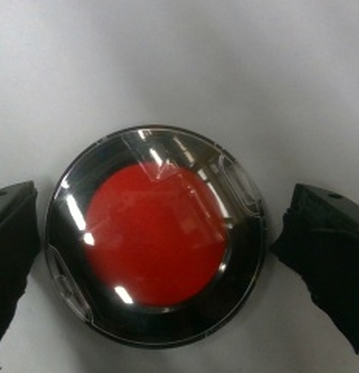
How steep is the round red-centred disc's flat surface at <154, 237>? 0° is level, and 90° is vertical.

2 degrees

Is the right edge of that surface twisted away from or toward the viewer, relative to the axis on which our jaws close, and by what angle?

toward the viewer by 3 degrees

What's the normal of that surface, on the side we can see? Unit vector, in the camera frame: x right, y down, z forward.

(0.12, -0.05, -0.99)

